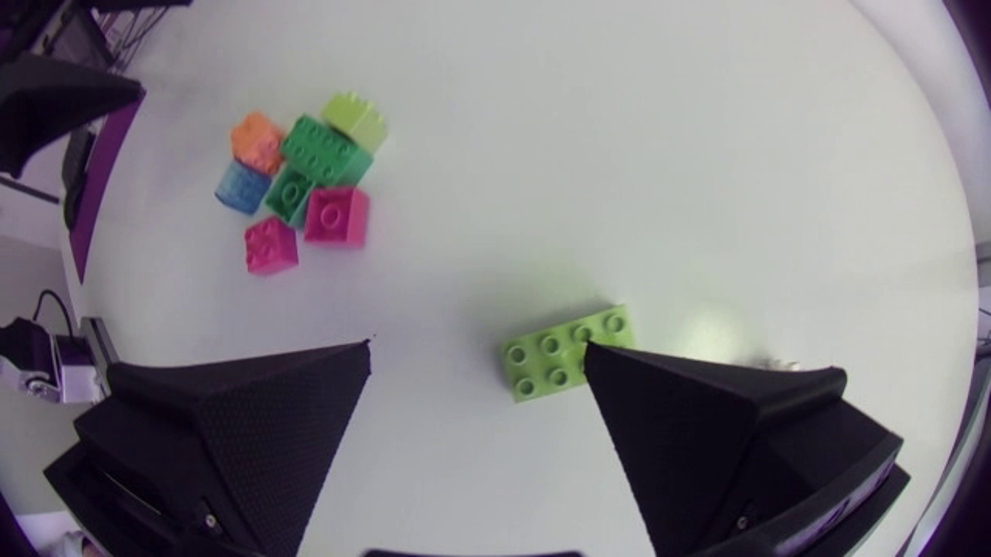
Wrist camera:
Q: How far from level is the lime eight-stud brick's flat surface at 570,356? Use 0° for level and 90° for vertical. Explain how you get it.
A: Normal (right, down, forward): (-0.10, -0.15, -0.98)
Up: (-0.12, -0.09, -0.99)
Result: 4°.
